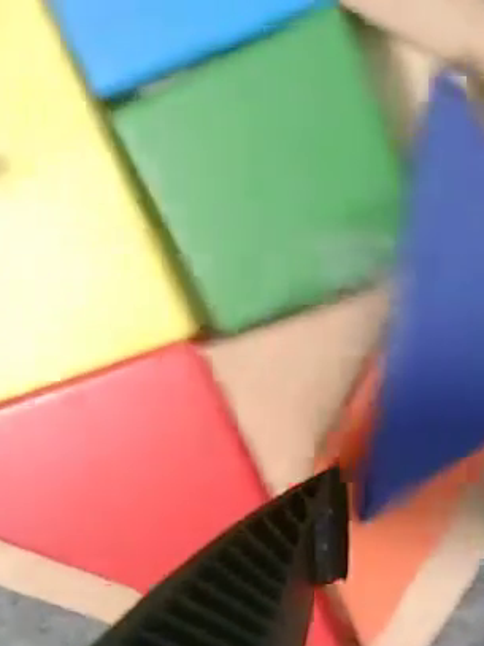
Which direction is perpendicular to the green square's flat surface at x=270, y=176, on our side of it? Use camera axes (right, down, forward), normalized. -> [-0.18, 0.25, -0.95]
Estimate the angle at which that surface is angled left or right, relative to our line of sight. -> 9 degrees left
